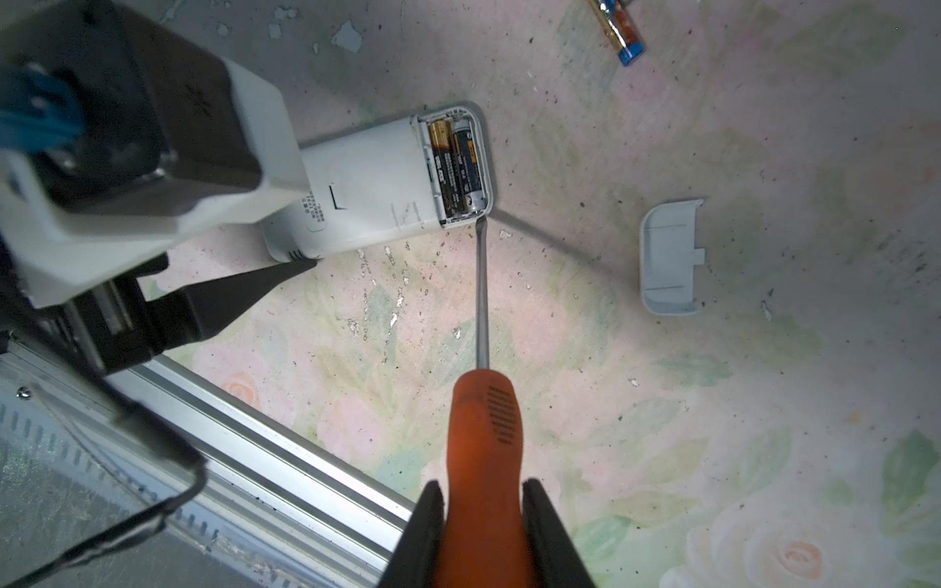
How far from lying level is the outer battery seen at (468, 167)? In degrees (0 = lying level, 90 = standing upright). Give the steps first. Ends: lower (476, 211); upper (458, 119)
Axis, upper to lower (right, down, forward): [0.22, 0.96, 0.18]
Up: [-0.13, 0.19, -0.97]
Result: 1 degree.
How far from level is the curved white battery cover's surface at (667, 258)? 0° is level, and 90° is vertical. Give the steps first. Normal (right, down, forward): [-0.13, 0.18, -0.97]
Up: [-0.13, 0.19, -0.97]
Result: 0 degrees.
